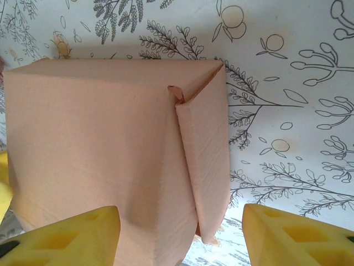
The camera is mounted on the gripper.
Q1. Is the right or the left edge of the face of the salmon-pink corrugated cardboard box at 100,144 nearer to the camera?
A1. right

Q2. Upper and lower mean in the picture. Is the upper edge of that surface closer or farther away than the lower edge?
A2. closer

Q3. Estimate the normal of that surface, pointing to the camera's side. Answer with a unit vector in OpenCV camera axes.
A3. [-0.55, 0.18, -0.82]

